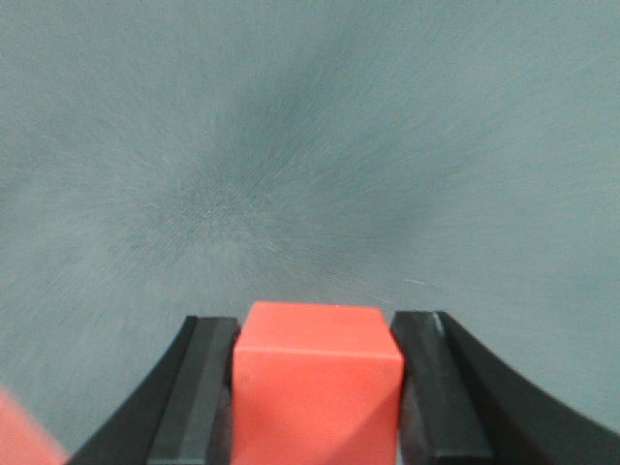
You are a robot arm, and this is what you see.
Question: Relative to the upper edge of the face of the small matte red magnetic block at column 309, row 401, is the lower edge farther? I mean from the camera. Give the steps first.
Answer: Normal (right, down, forward): x=-0.01, y=0.26, z=-0.97
Result: Yep

